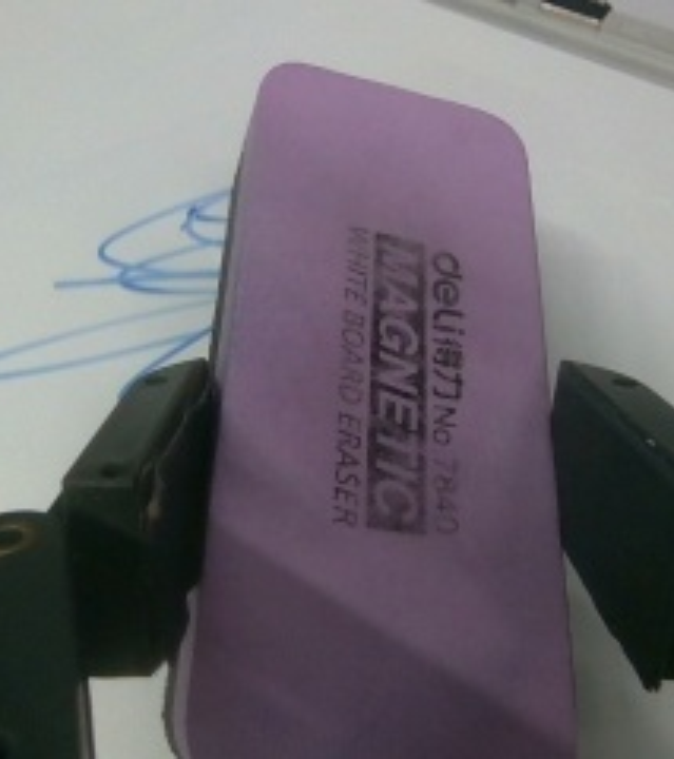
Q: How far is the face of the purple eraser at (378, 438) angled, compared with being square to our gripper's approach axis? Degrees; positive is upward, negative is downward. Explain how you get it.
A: Normal (right, down, forward): x=0.21, y=-0.39, z=-0.90
Fingers: x=-0.04, y=-0.31, z=0.95
Result: 41
